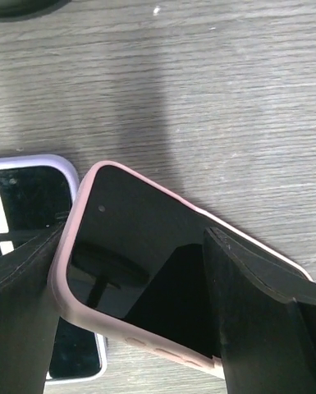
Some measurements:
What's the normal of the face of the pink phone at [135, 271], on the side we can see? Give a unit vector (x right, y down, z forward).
[0.60, -0.54, -0.59]

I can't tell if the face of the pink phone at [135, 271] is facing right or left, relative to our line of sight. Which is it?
right

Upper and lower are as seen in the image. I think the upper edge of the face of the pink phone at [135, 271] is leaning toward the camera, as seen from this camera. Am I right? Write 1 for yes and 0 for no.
0

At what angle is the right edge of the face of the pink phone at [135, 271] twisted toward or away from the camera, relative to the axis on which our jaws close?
34 degrees away from the camera

